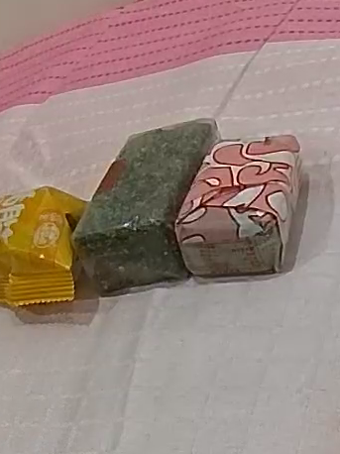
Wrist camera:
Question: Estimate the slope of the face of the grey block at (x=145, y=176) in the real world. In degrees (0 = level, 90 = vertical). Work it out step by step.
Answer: Normal (right, down, forward): (-0.33, -0.74, -0.59)
Up: (-0.38, -0.73, -0.56)
Result: 3°

